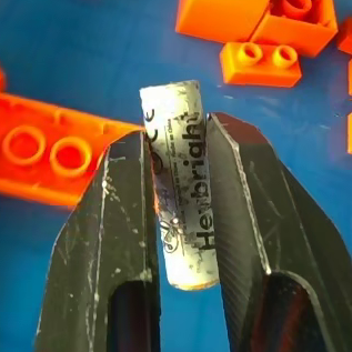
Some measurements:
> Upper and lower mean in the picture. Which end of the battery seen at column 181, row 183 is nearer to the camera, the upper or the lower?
the upper end
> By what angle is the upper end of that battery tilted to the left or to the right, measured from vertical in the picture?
to the left by 6 deg
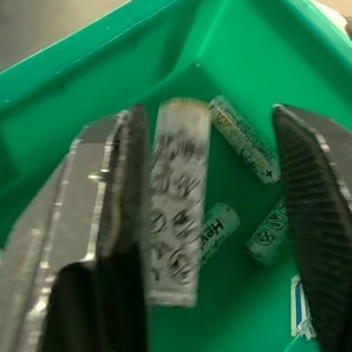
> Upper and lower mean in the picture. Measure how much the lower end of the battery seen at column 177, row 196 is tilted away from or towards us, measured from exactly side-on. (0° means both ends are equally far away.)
towards us by 10 deg
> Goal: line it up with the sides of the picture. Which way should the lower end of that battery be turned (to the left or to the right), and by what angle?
turn it to the right by 2 deg
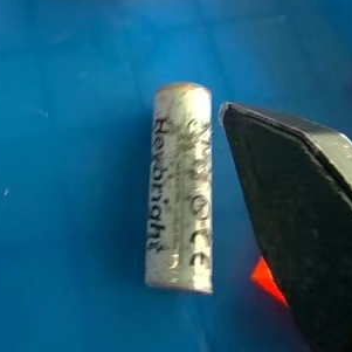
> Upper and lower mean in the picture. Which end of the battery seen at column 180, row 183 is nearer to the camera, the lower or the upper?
the lower end
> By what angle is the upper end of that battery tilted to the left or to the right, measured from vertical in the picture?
to the right by 2 deg
